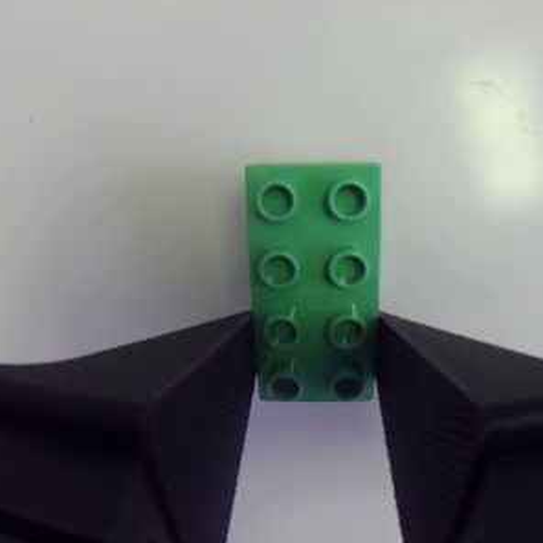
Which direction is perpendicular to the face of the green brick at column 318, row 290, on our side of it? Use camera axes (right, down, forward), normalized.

x=-0.13, y=0.22, z=-0.97

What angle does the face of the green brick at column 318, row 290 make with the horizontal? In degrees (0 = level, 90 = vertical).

5°

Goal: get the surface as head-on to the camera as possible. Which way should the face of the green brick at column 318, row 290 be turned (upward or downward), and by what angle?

Turn it up by 15°

